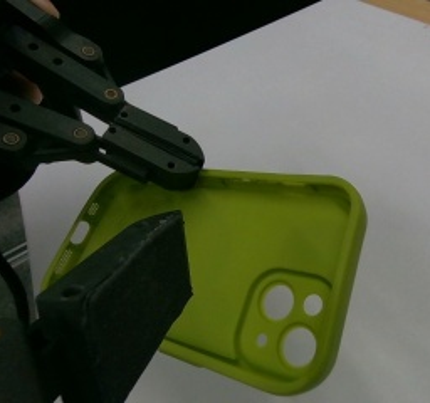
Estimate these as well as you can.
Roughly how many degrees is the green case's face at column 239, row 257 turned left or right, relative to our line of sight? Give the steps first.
Normal (right, down, forward): [-0.60, -0.42, -0.68]
Result: 36 degrees left
